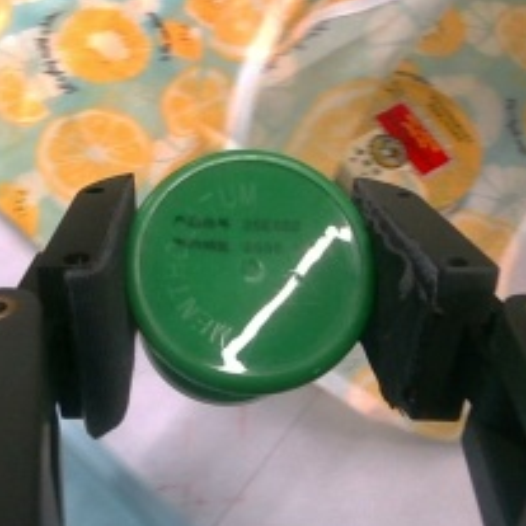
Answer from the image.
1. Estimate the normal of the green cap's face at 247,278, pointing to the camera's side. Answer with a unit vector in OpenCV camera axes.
(0.14, -0.28, -0.95)
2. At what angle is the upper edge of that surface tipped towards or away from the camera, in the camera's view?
away by 15°
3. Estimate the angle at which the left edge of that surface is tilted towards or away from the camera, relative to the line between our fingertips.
towards by 3°
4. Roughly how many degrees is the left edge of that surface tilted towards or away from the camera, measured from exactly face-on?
towards by 7°
